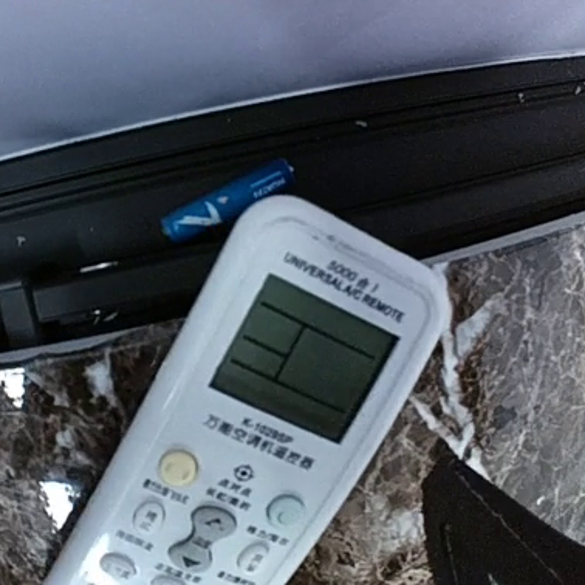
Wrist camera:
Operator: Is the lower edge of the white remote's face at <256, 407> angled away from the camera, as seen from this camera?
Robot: Yes
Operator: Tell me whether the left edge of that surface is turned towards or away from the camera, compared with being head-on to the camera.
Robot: Towards
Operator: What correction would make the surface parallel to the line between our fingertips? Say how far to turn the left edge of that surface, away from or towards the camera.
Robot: Turn it away from the camera by 2 deg
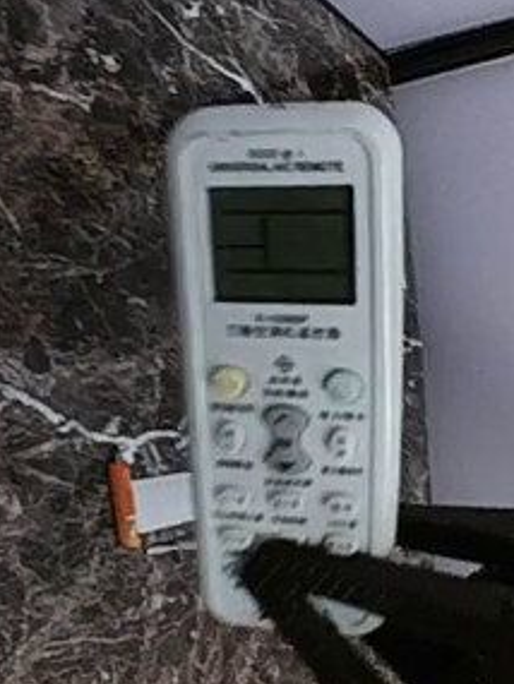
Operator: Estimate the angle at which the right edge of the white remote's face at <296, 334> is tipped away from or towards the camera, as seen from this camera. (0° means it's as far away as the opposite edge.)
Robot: Towards by 7 deg
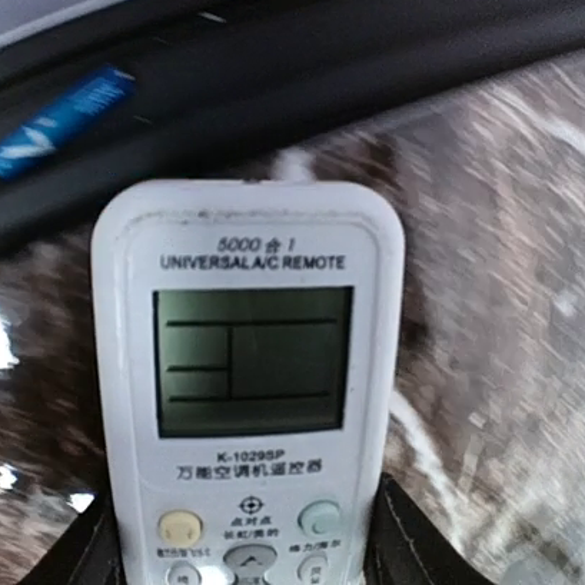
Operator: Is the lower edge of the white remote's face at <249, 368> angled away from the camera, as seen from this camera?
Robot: Yes
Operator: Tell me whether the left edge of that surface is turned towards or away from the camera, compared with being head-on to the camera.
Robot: Towards
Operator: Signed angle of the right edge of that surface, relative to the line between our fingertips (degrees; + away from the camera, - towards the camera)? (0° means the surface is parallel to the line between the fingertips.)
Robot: 9
